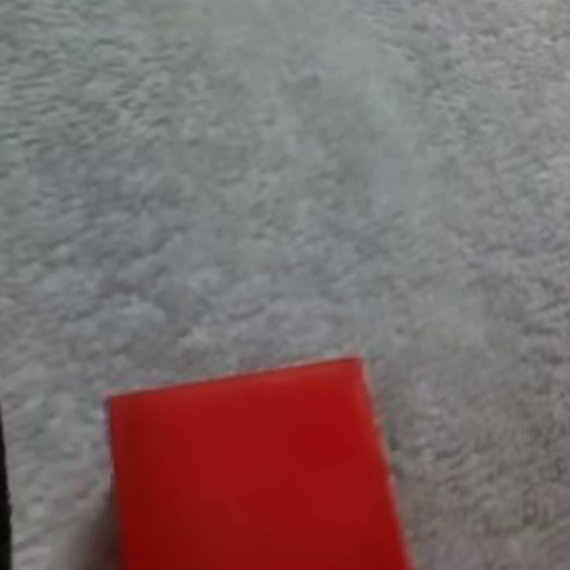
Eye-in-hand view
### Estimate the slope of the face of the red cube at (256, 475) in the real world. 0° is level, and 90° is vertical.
2 deg

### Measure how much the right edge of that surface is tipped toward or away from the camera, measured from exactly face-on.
Away by 4 deg

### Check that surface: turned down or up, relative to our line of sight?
Up

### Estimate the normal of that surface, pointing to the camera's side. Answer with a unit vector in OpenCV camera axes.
(0.09, -0.40, -0.91)

